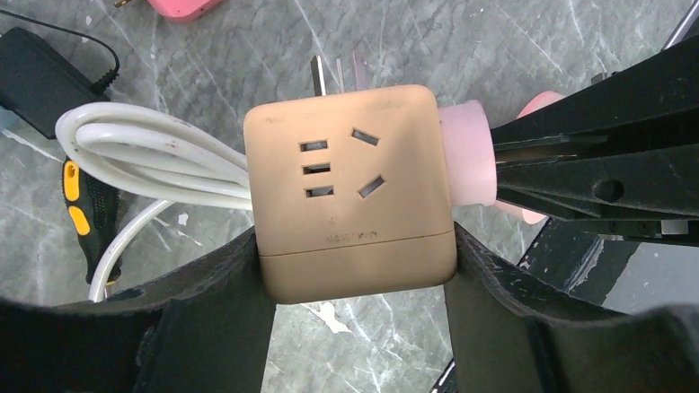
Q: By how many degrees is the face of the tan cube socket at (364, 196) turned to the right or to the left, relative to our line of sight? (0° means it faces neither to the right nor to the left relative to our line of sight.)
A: 0 degrees
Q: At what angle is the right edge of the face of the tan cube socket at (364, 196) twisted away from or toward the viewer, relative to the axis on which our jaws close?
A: 2 degrees away
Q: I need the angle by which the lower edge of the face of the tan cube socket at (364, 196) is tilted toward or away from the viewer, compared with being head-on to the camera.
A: 1 degree toward
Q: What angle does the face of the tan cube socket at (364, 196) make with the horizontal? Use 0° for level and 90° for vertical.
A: 20 degrees
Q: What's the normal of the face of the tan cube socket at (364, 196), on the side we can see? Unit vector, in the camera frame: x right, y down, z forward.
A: x=-0.04, y=-0.01, z=-1.00
